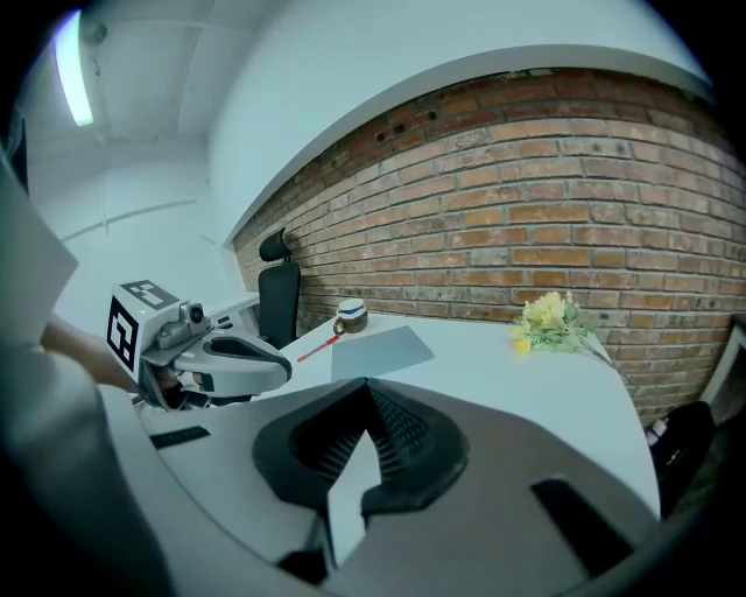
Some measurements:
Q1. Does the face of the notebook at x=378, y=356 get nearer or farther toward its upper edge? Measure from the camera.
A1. Farther

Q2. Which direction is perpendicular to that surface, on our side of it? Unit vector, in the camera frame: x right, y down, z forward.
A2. [-0.19, -0.93, -0.31]

